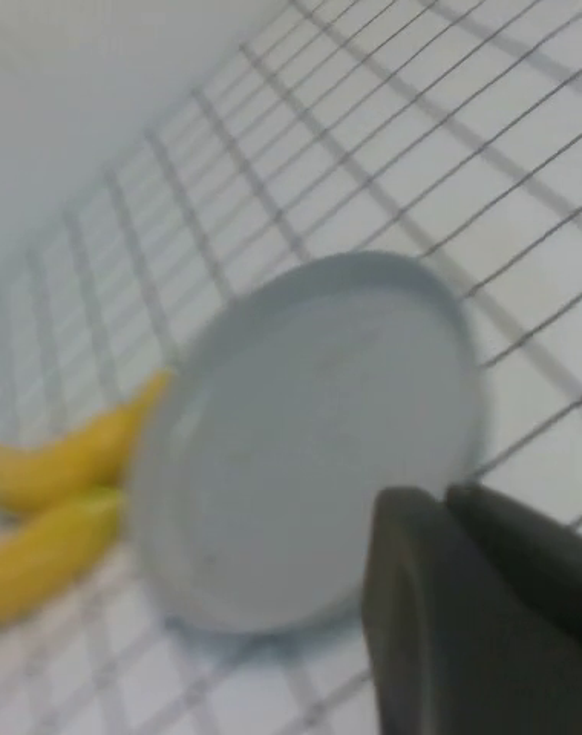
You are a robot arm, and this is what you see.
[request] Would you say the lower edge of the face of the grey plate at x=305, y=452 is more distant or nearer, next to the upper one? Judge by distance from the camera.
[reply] nearer
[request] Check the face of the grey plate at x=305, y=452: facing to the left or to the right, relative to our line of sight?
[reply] left
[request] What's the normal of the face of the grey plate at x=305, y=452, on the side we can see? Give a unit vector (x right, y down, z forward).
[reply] [-0.62, -0.52, -0.59]
